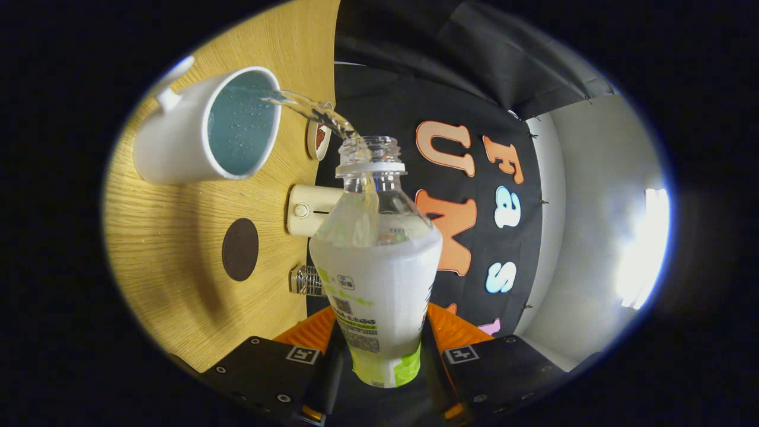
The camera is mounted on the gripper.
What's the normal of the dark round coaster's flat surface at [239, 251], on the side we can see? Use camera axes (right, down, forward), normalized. (0.99, 0.09, 0.10)
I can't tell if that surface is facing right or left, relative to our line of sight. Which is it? right
